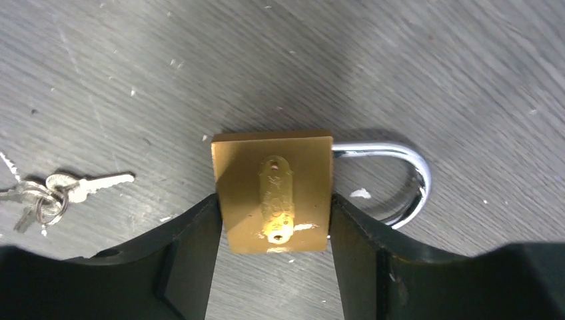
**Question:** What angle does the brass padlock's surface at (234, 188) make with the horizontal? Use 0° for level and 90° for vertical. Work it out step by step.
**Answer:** Normal (right, down, forward): x=-0.01, y=0.43, z=-0.90
Up: x=0.02, y=0.53, z=-0.85
Result: 7°

